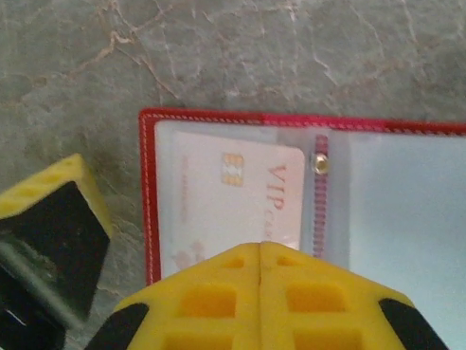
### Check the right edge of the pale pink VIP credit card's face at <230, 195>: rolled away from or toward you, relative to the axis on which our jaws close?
Toward me

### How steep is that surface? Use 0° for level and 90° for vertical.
2°

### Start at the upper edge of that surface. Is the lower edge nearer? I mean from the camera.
No

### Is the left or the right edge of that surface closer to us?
The right edge

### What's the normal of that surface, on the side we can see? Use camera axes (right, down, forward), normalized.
(-0.53, 0.21, -0.82)

